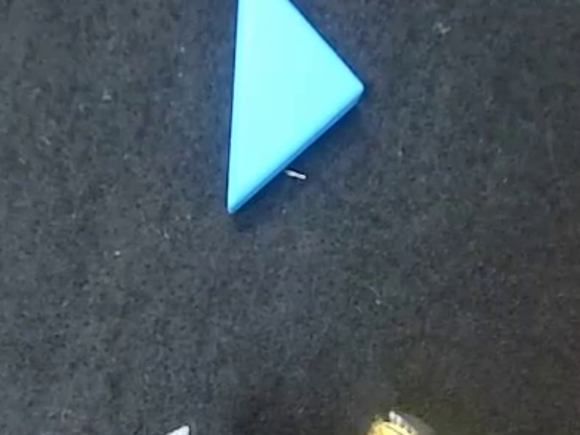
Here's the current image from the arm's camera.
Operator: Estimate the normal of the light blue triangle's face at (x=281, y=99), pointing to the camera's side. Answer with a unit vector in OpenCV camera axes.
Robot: (0.06, -0.11, -0.99)
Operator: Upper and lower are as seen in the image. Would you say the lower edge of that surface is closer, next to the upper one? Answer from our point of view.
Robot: yes
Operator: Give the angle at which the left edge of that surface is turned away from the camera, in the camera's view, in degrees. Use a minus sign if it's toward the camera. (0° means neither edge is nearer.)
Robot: -2
